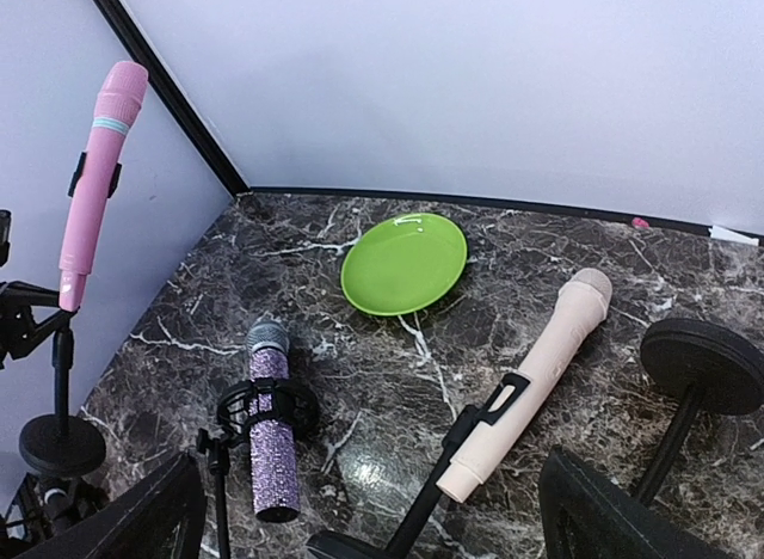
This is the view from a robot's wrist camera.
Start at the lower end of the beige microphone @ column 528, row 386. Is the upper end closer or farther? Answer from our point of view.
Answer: farther
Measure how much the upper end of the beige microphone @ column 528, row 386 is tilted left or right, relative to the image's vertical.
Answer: right by 34 deg
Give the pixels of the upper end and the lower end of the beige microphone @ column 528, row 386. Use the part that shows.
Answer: column 599, row 270 and column 447, row 494
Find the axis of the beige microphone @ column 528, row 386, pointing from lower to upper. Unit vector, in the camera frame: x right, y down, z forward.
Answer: (0.65, -0.67, 0.35)
